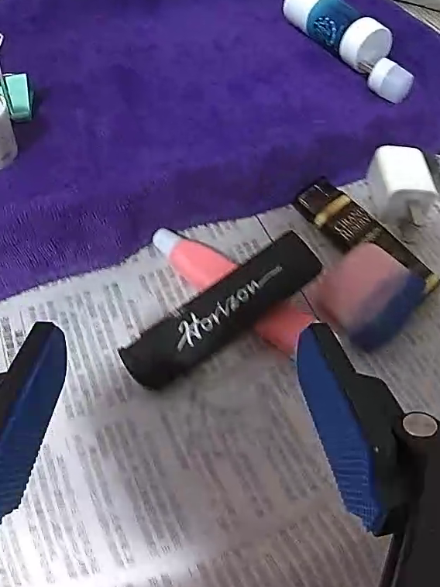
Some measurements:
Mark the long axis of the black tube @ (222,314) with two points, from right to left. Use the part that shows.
(309,246) and (132,378)
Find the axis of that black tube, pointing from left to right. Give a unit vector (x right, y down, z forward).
x=0.80, y=-0.59, z=0.13
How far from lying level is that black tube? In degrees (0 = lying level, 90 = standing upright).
15 degrees.
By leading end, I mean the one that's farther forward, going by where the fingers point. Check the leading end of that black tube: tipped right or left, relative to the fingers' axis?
Right.
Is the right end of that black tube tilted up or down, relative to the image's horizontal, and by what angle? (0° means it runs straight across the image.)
37 degrees up.
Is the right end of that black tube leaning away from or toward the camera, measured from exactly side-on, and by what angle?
6 degrees away from the camera.
